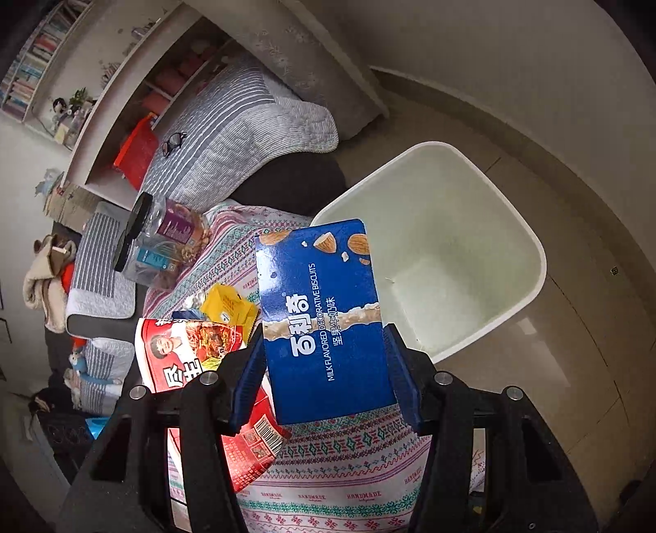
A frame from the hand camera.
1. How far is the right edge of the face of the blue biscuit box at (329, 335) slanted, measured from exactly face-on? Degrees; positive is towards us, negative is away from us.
-3
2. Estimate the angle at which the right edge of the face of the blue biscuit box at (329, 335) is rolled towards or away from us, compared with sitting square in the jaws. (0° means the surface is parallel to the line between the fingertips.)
3° away from us
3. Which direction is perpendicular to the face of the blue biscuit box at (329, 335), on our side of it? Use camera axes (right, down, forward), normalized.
x=0.05, y=-0.22, z=-0.97
